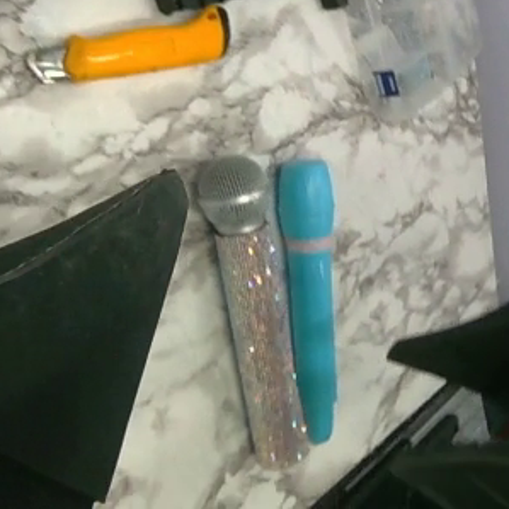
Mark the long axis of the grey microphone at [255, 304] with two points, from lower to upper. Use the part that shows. [283, 467] and [230, 156]
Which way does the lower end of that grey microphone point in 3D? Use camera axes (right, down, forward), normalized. x=0.17, y=0.92, z=0.36
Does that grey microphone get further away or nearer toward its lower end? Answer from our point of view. Further away.
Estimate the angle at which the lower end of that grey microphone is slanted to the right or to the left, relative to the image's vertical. Right by 10 degrees.
